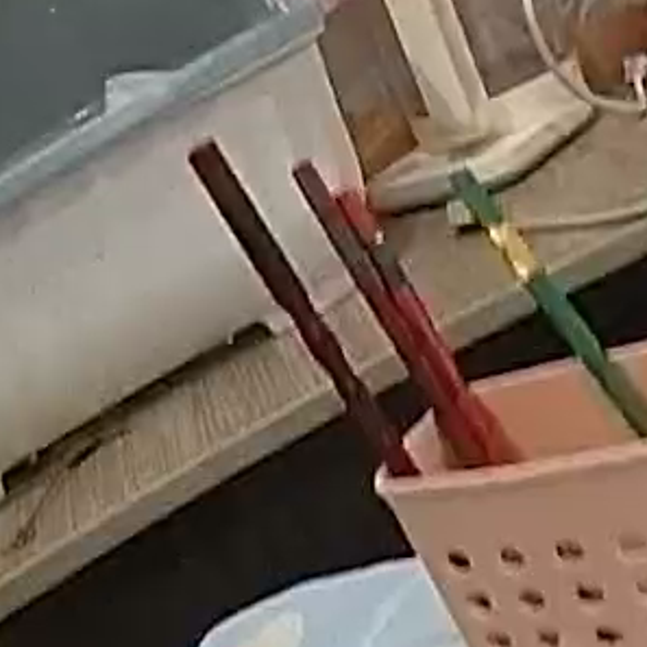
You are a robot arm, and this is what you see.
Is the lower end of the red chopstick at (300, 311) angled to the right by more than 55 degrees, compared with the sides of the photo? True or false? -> False
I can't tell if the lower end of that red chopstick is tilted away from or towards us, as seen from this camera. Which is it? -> Away
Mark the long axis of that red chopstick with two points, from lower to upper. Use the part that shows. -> (407, 478) and (198, 143)
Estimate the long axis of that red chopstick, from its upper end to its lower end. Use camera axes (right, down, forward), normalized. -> (0.54, 0.83, 0.17)
